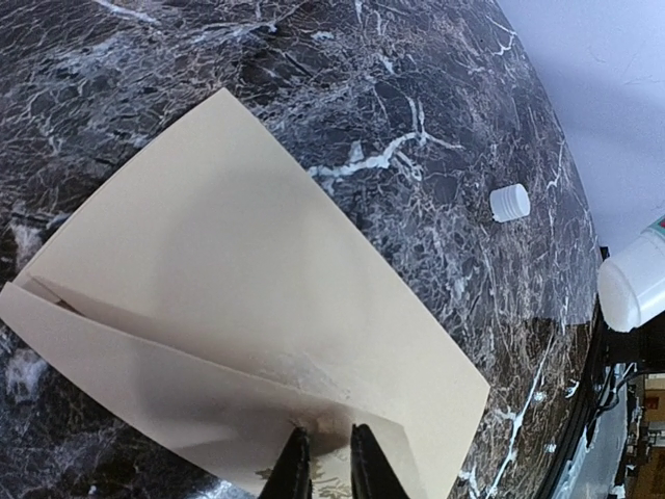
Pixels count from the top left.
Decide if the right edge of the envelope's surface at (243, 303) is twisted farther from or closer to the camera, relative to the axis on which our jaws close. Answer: farther from the camera
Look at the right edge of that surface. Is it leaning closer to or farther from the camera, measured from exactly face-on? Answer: farther from the camera
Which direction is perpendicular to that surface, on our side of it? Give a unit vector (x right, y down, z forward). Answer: x=0.61, y=-0.19, z=-0.77
